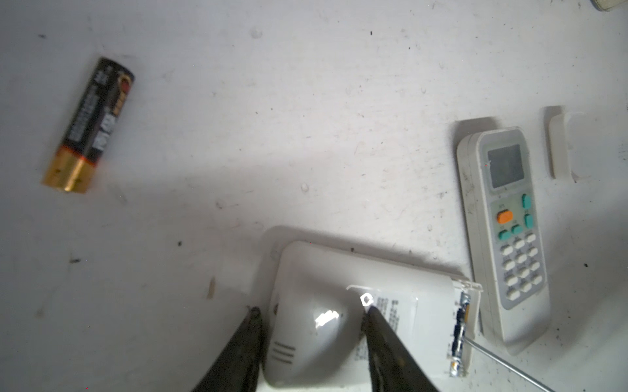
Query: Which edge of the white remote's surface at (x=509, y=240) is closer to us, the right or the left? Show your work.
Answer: Normal (right, down, forward): [0.36, 0.00, -0.93]
Result: left
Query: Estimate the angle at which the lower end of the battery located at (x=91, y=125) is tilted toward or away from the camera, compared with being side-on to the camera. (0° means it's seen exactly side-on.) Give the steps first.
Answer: Ends: lower (x=60, y=190); upper (x=120, y=64)
Axis, upper to lower (right, down, forward): [-0.32, 0.94, -0.12]
Result: 3 degrees toward
